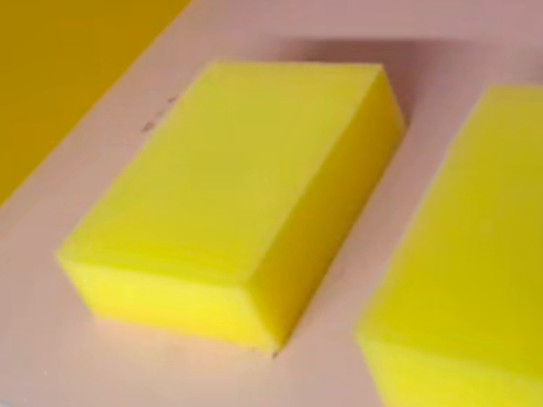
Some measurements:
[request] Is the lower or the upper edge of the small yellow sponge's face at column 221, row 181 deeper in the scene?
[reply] The upper edge.
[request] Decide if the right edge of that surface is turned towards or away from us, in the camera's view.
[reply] Towards.
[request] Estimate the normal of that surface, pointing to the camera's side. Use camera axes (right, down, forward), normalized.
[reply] [-0.35, -0.69, -0.63]
